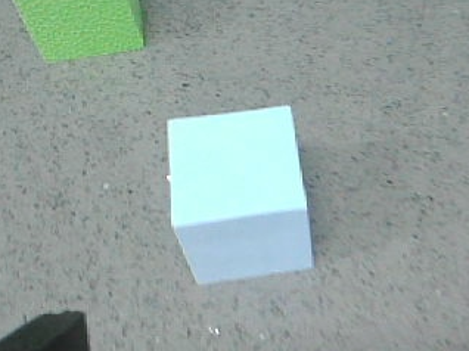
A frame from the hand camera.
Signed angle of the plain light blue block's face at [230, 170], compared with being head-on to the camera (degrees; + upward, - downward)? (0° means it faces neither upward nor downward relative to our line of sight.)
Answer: 33
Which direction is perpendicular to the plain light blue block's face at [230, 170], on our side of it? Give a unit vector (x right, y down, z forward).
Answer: (-0.13, -0.54, -0.83)
